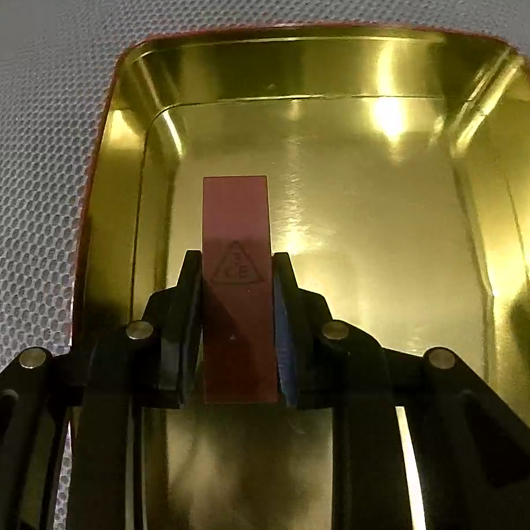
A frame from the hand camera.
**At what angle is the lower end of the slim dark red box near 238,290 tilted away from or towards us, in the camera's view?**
Towards by 4 degrees

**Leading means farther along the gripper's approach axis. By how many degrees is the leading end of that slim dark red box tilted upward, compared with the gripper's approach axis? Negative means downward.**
51

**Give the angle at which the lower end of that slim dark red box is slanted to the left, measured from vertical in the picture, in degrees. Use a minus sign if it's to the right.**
-1

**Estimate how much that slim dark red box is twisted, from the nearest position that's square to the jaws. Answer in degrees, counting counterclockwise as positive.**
2

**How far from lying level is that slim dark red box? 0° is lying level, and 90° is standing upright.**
1 degree

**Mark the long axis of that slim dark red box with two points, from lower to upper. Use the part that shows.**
240,404 and 236,176

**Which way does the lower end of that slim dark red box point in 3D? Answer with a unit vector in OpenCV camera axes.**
x=0.04, y=0.99, z=-0.14

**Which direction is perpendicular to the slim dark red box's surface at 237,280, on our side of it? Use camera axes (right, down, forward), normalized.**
x=0.05, y=-0.14, z=-0.99

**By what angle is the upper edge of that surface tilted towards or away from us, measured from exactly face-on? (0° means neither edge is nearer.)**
Away by 6 degrees

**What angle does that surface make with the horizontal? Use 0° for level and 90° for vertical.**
4 degrees

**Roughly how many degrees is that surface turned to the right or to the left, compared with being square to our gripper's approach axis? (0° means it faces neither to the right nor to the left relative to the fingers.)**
Left by 2 degrees

